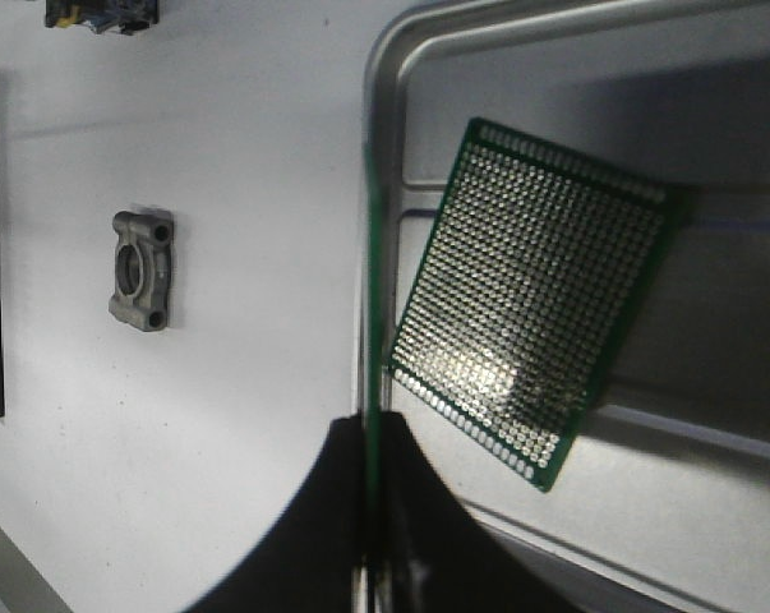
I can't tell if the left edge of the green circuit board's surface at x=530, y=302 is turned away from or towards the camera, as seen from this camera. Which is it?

away

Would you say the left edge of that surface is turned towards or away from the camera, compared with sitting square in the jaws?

away

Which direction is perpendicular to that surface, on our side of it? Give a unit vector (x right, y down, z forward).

x=-0.66, y=0.08, z=-0.74

